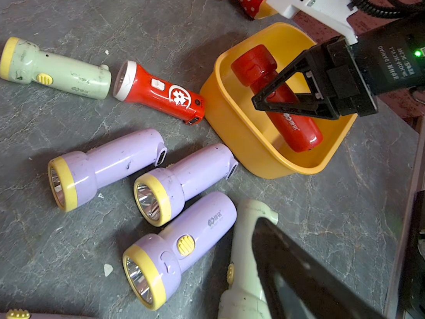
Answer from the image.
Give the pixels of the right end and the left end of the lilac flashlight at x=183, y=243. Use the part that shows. x=230, y=199 and x=133, y=290
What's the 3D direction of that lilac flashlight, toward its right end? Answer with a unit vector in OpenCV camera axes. (0.57, -0.41, 0.71)
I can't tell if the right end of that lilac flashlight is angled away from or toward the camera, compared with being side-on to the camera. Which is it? away from the camera
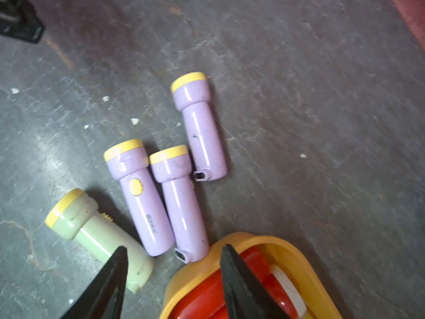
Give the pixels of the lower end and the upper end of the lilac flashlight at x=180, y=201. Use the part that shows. x=198, y=260 and x=164, y=149
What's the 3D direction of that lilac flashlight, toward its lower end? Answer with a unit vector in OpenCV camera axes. (0.30, 0.95, 0.10)
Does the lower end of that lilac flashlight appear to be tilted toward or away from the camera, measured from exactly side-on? away from the camera
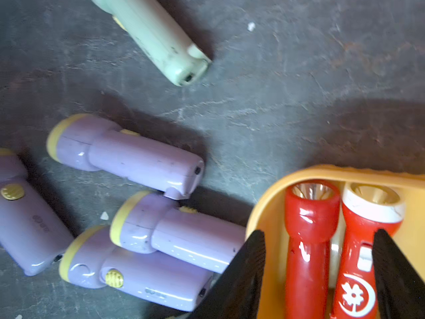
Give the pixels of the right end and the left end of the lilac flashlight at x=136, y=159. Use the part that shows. x=199, y=182 and x=53, y=128
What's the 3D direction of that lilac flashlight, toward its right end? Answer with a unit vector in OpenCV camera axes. (0.86, 0.34, -0.38)
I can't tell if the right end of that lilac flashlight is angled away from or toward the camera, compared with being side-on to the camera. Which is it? toward the camera
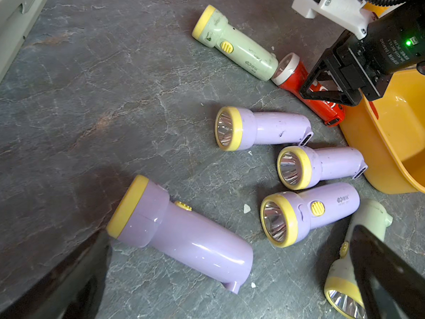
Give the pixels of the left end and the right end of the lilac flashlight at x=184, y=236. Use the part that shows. x=119, y=203 and x=250, y=270
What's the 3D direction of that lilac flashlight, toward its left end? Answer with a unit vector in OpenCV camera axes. (-0.84, -0.48, -0.27)
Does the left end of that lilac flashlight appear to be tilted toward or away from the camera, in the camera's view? toward the camera
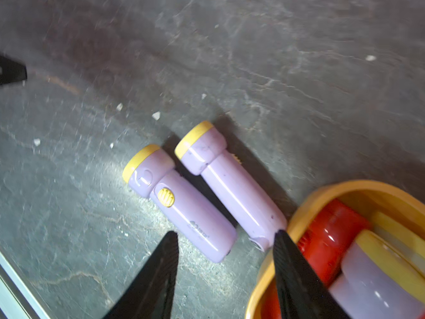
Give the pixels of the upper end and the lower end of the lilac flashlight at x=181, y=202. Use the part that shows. x=135, y=155 and x=229, y=251
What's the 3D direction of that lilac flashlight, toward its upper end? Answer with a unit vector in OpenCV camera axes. (-0.75, -0.66, 0.06)
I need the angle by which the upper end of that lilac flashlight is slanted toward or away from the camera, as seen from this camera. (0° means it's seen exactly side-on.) away from the camera by 3°
